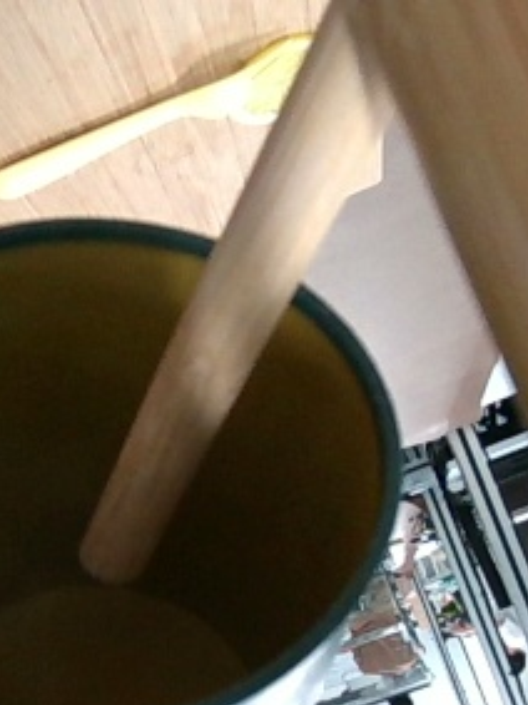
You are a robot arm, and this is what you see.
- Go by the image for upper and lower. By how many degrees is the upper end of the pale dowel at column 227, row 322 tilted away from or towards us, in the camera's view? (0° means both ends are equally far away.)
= towards us by 43°
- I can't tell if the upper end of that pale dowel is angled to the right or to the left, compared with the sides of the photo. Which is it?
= to the right
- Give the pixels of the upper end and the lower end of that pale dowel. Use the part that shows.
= column 379, row 16 and column 99, row 579
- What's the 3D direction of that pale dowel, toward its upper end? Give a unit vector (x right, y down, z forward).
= x=0.38, y=-0.67, z=-0.64
